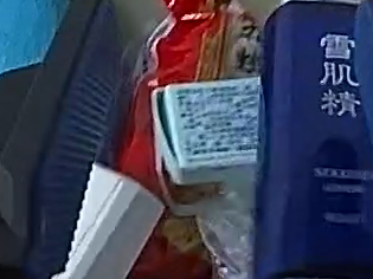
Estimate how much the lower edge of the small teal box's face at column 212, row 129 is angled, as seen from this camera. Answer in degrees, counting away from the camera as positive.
-30
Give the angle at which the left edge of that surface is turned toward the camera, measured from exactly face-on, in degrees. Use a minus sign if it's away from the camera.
7
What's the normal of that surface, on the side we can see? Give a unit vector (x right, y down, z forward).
x=0.07, y=-0.48, z=-0.87
